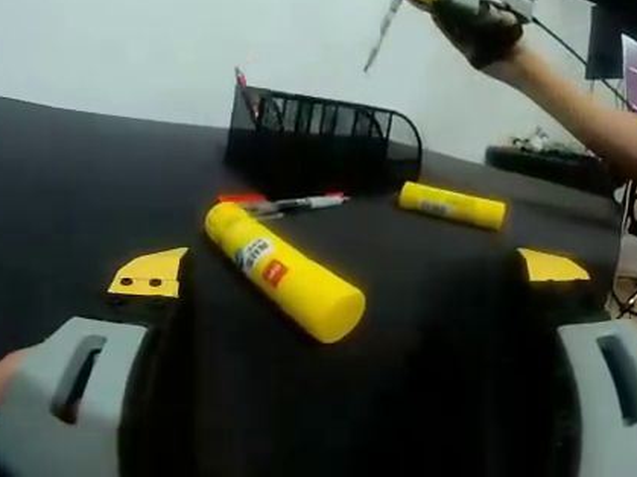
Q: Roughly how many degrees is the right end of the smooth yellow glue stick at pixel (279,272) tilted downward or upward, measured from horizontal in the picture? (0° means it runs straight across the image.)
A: 39 degrees downward
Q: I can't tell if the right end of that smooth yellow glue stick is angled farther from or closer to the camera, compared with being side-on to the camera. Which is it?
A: Closer to the camera
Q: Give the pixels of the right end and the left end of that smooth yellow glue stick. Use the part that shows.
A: (354,326) and (211,209)
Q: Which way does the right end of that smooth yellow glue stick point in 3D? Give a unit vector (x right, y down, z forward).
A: [0.66, 0.40, -0.64]
